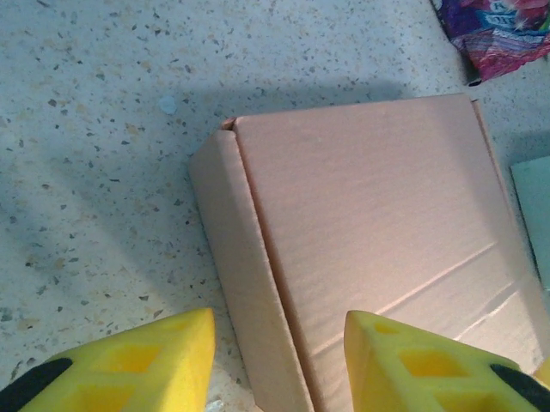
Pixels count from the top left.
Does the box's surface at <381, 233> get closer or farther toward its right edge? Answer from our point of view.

farther

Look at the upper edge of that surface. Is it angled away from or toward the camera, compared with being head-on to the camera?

away

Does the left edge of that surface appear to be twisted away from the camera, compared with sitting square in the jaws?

no

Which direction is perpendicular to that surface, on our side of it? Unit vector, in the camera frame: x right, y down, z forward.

[0.49, -0.18, -0.85]

